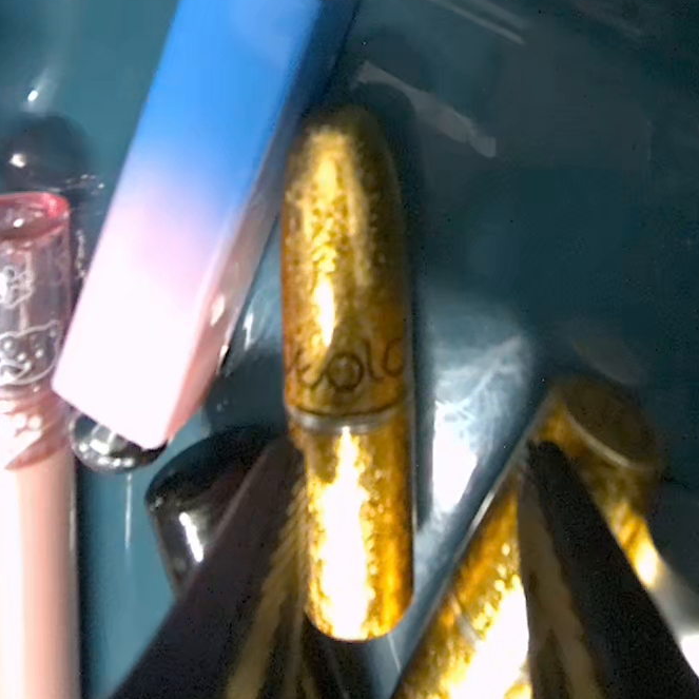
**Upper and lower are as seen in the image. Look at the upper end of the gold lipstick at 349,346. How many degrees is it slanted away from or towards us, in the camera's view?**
27° towards us

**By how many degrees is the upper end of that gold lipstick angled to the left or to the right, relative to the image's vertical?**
4° to the left

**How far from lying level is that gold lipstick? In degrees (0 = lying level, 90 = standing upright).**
1°

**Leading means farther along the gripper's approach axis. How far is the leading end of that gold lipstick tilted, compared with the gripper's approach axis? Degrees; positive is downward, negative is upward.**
-69

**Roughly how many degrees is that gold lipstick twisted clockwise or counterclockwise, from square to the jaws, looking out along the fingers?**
4° counterclockwise

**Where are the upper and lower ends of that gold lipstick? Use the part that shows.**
333,108 and 368,639

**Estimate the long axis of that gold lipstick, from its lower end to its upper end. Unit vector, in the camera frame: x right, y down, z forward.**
(-0.08, -0.91, -0.42)

